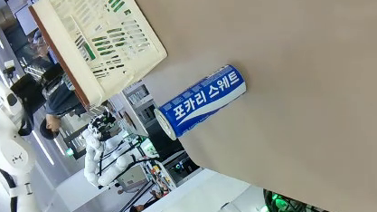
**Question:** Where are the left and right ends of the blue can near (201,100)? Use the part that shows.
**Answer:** (161,126) and (241,75)

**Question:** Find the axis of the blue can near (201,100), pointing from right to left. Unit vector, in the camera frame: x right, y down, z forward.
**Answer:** (-0.81, 0.53, -0.25)

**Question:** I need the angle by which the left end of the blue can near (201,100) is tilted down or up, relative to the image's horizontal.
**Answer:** Down by 33 degrees.

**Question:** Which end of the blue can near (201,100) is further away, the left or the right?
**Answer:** Right.

